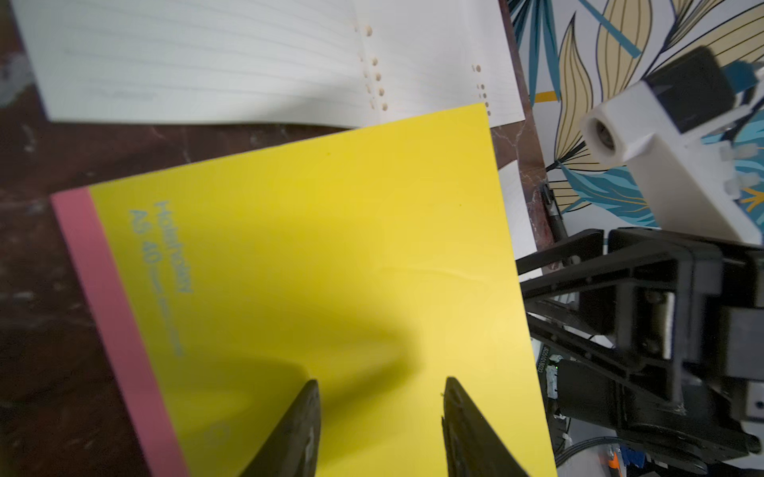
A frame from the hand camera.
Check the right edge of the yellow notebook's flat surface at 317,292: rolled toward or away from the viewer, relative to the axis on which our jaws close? away from the viewer
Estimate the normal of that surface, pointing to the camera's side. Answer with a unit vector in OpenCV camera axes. [0.27, 0.03, -0.96]
